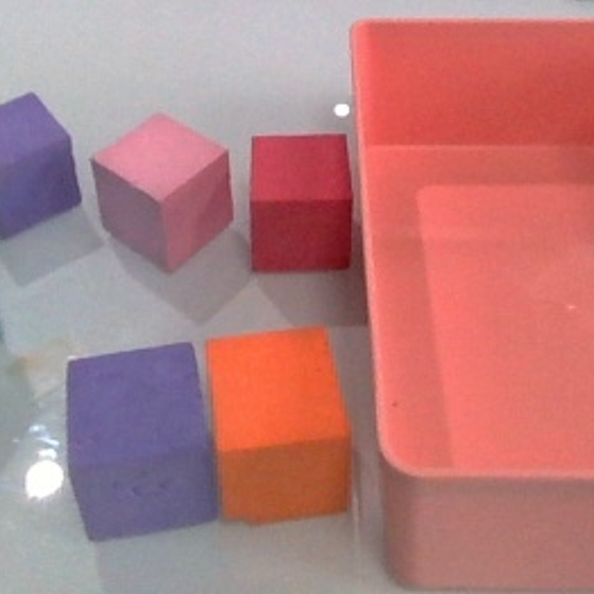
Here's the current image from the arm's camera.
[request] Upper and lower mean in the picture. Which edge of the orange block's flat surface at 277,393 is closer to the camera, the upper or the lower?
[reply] lower
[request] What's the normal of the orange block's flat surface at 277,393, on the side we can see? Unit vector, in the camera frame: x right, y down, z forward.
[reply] x=0.01, y=-0.66, z=-0.75
